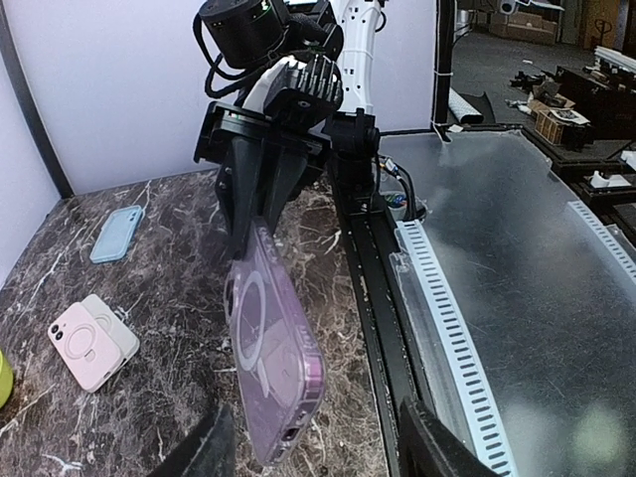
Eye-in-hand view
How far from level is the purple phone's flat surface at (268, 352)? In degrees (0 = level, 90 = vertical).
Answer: 60°
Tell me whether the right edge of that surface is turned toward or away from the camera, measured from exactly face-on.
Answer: toward
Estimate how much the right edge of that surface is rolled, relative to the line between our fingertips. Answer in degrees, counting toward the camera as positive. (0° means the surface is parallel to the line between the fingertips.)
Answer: 62
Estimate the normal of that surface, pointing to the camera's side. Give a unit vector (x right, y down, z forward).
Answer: (-0.88, -0.19, -0.43)
